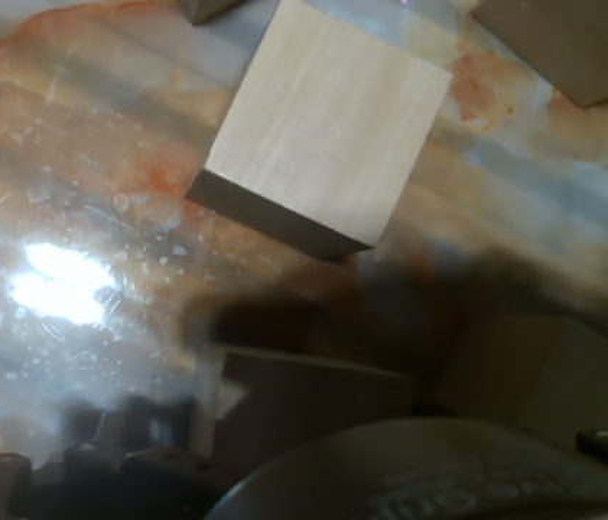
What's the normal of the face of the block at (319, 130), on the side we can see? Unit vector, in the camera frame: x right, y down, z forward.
(0.26, -0.06, -0.96)
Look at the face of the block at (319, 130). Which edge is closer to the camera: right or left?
the left edge
